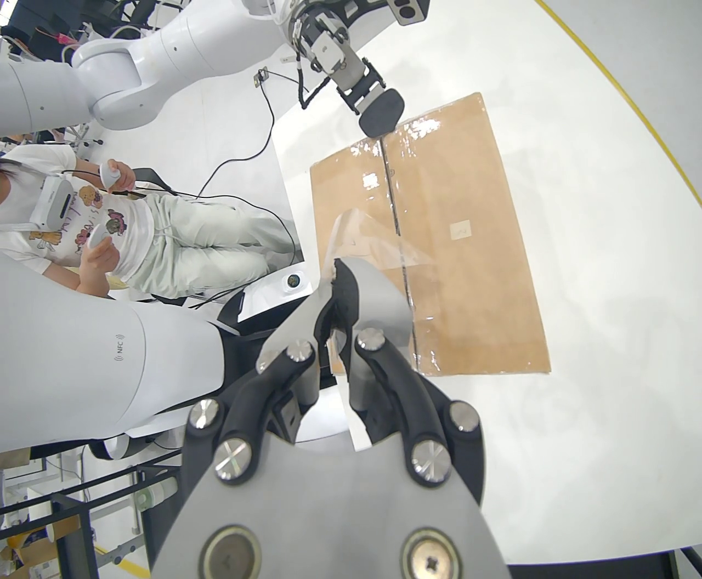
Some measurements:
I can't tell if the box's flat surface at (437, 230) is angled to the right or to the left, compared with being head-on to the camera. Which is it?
left
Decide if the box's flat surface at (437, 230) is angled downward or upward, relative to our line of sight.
up
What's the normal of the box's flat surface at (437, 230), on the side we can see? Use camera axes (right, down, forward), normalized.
[-0.47, -0.09, -0.88]
